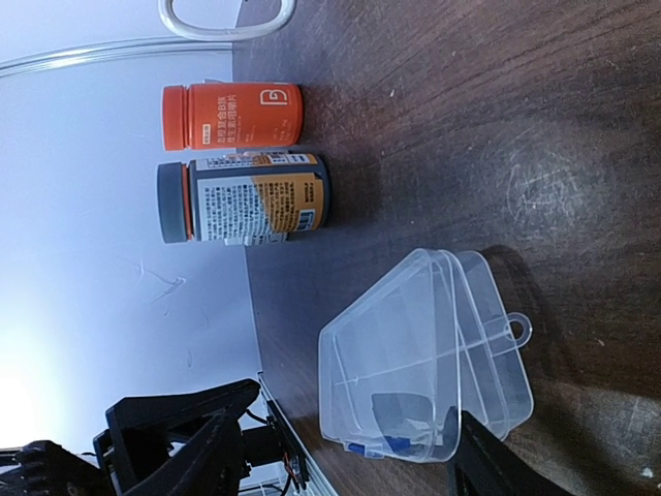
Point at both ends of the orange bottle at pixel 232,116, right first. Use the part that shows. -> 302,116 and 162,120
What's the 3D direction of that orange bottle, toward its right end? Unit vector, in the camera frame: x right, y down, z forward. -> (0.93, -0.10, 0.34)
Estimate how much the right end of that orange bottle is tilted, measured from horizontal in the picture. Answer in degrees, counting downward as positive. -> -2
